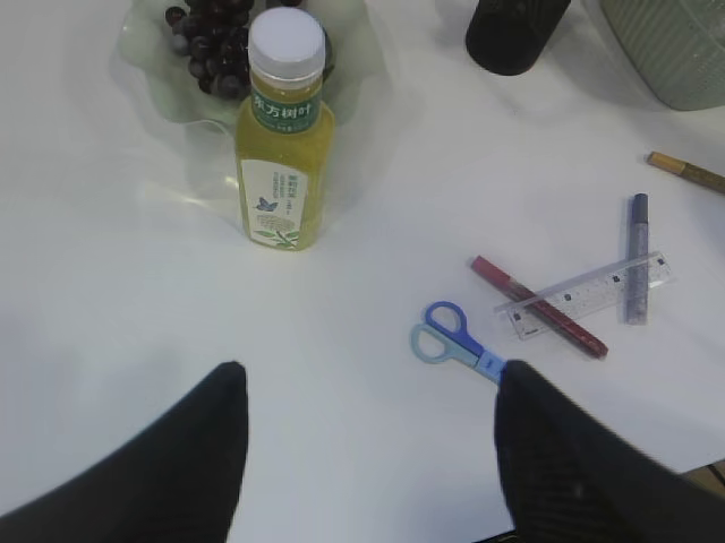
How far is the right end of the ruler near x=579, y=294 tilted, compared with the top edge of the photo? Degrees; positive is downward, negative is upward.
-22
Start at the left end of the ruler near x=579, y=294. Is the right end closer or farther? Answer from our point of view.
farther
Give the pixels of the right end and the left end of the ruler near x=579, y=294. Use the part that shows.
x=665, y=259 and x=500, y=326
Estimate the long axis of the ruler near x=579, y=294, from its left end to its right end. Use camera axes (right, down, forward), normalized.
[0.91, -0.33, 0.24]
